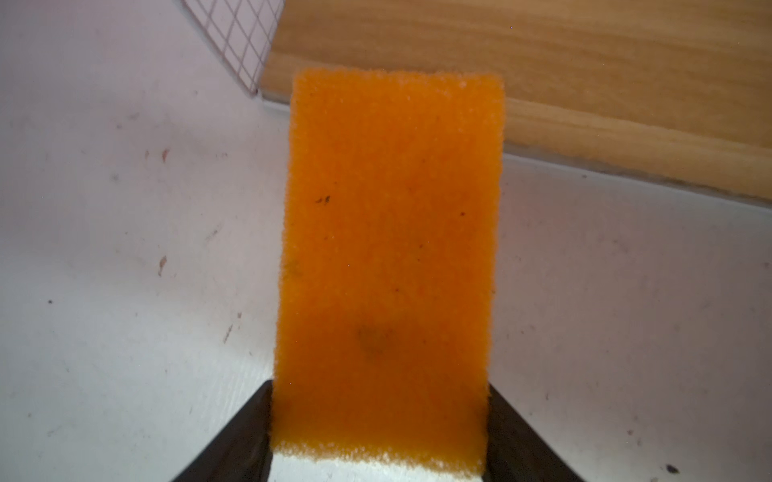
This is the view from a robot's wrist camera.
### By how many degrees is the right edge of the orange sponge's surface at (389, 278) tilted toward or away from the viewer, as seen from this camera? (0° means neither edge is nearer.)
away from the viewer by 1°

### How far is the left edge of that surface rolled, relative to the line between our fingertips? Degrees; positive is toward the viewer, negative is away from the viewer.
-4

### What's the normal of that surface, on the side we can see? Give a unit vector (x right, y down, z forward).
x=0.00, y=-0.02, z=-1.00

